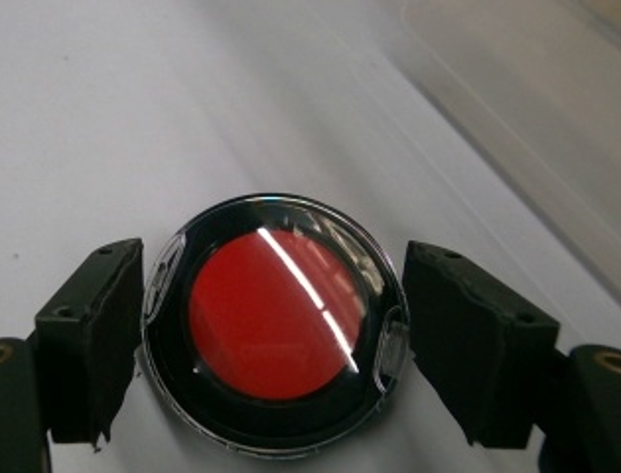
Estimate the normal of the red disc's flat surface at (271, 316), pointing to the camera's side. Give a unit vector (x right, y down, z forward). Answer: x=0.11, y=-0.41, z=-0.90
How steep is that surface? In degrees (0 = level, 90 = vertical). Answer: 1 deg.
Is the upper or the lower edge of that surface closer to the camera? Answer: Lower.
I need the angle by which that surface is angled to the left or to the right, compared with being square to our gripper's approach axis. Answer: 5 deg left.
